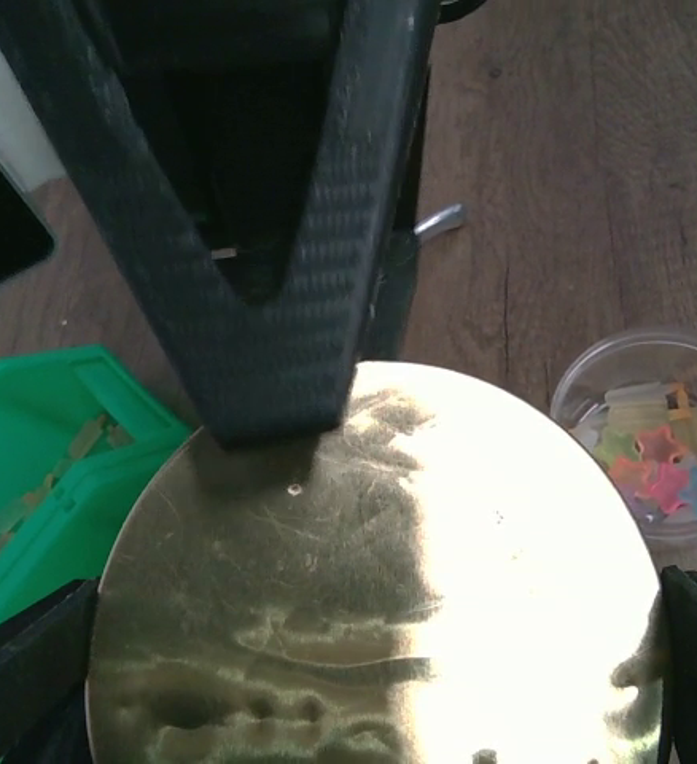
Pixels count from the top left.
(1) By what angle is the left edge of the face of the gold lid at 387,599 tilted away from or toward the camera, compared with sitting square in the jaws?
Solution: 2° toward the camera
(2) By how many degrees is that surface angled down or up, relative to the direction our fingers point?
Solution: 40° up
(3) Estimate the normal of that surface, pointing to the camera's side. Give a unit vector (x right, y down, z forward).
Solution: x=-0.02, y=-0.28, z=-0.96
